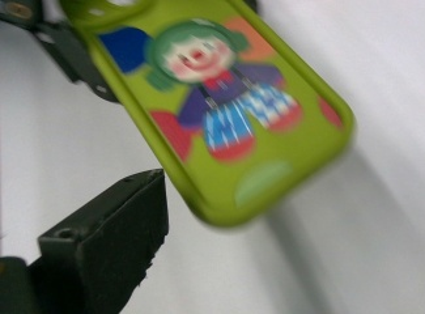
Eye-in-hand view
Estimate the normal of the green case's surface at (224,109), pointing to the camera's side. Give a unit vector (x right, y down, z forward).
[-0.16, -0.40, -0.90]

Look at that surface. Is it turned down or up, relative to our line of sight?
up

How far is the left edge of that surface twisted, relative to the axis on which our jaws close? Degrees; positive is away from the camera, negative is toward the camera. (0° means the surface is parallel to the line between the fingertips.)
-2

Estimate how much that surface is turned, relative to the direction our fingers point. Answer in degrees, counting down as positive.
-41

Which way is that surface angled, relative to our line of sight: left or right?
left

